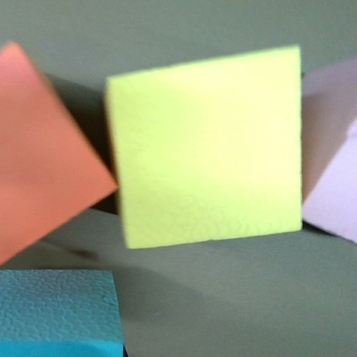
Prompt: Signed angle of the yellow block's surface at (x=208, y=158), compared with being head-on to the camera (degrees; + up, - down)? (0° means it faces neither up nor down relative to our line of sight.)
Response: -4

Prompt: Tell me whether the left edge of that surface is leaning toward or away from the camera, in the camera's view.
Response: toward

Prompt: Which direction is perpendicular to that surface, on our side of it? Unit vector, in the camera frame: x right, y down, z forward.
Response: [0.16, 0.12, -0.98]

